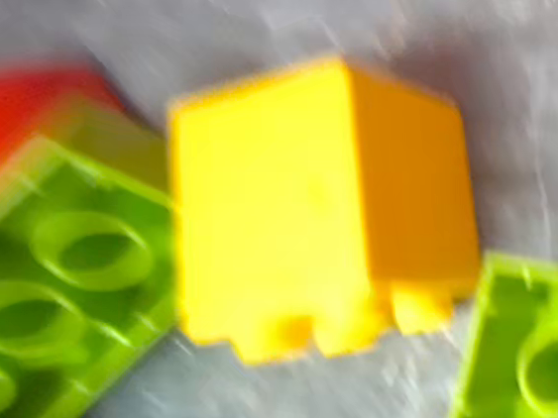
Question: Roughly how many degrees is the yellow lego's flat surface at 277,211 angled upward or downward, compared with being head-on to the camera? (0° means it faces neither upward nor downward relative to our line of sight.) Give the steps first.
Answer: Normal (right, down, forward): x=-0.69, y=-0.13, z=-0.71
Result: 10° upward

